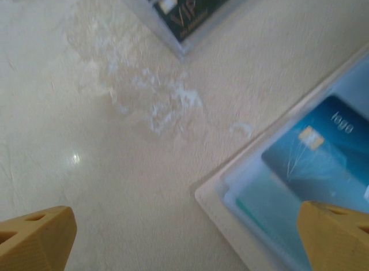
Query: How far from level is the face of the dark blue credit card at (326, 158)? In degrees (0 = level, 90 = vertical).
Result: 5 deg
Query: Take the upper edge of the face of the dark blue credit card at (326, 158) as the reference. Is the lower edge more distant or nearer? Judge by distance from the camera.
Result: nearer
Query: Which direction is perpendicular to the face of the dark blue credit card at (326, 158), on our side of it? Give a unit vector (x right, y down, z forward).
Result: (-0.30, -0.27, -0.92)
